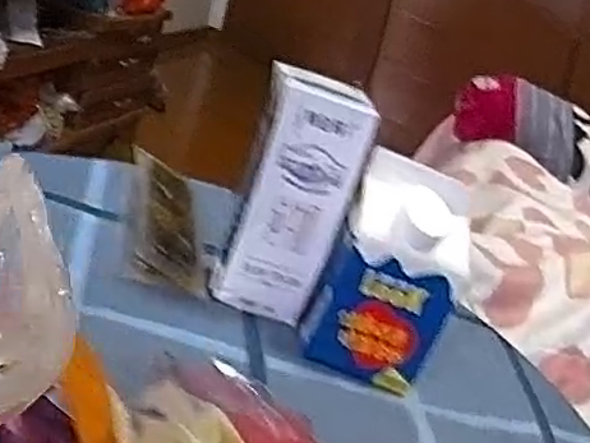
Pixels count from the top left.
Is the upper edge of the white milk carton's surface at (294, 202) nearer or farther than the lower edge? Nearer
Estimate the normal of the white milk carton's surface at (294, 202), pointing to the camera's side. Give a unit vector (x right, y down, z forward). x=0.10, y=0.43, z=-0.90
